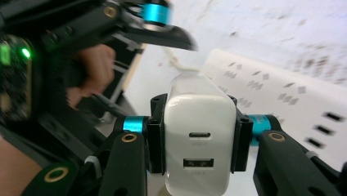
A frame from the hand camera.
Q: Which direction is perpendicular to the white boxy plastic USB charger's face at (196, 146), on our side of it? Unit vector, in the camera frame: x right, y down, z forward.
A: x=-0.04, y=0.23, z=-0.97
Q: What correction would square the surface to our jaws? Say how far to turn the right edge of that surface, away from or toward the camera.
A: turn it 3° away from the camera
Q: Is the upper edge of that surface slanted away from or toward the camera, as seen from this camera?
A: toward
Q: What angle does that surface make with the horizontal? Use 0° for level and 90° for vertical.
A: 56°
